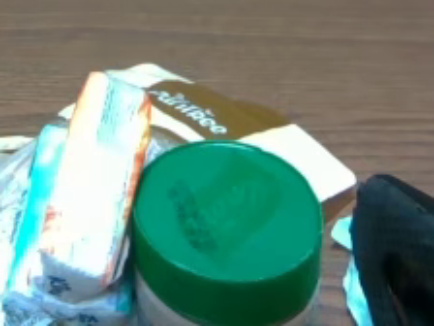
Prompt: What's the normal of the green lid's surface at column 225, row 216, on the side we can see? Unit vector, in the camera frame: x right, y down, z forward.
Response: (0.05, -0.74, -0.67)

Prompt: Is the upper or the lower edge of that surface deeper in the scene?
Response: Upper

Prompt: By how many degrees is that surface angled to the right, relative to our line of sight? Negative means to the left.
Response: 5

